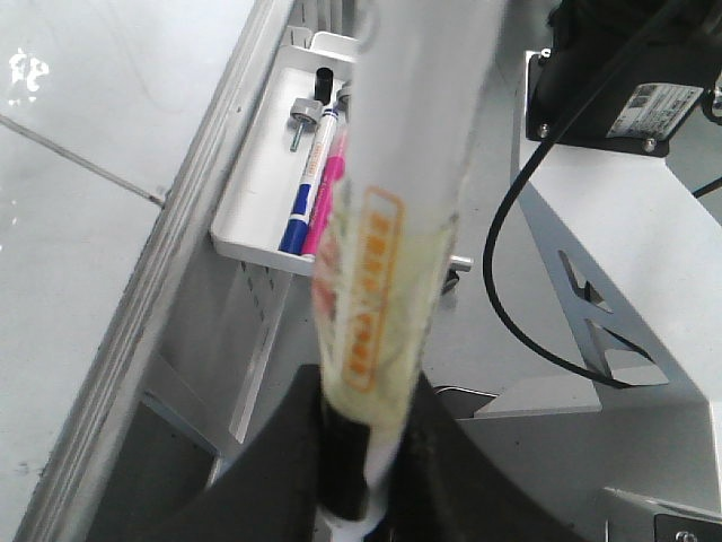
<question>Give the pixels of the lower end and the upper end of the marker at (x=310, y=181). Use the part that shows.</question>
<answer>(x=288, y=252) and (x=333, y=108)</answer>
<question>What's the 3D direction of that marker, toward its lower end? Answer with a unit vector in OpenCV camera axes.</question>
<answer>[-0.19, 0.85, -0.49]</answer>
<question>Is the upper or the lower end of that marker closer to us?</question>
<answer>Lower.</answer>
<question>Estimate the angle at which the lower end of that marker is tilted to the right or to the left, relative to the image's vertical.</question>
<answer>Left by 17°.</answer>
